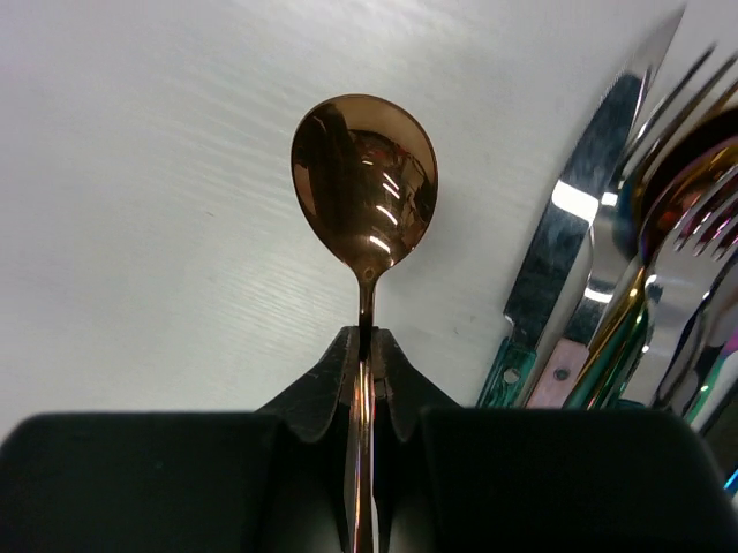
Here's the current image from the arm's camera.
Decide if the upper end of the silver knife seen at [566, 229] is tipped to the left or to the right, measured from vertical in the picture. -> to the right
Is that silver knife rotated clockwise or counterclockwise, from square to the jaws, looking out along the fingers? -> clockwise
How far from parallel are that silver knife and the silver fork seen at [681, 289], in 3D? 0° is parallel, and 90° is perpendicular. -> 10 deg
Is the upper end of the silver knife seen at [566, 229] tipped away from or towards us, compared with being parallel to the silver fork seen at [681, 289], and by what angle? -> 7 deg away from us
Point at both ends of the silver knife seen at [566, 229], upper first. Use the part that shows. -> [662, 6] and [487, 410]
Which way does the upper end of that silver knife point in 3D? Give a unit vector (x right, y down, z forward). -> [0.30, -0.92, -0.26]
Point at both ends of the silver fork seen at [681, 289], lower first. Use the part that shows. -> [636, 403] and [729, 165]
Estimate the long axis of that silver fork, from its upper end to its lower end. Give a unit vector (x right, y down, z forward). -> [-0.13, 0.94, 0.33]
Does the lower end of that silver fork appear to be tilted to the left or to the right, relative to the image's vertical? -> to the left
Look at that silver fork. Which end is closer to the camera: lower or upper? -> the upper end
